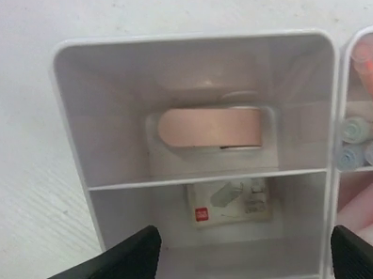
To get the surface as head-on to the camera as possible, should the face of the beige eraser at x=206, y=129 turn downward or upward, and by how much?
Turn it down by 3°.
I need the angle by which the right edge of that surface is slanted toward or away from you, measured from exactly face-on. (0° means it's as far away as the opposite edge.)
Away by 11°.
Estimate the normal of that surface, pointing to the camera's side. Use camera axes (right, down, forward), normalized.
x=0.14, y=-0.02, z=-0.99
